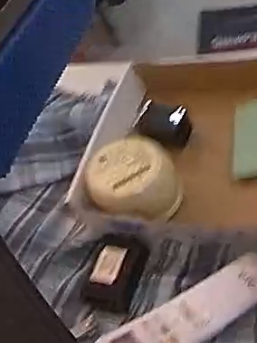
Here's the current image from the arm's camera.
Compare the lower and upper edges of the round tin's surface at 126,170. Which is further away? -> upper
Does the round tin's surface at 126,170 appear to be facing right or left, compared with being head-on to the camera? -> left
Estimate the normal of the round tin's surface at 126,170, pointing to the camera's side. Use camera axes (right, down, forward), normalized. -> x=-0.35, y=-0.60, z=-0.72
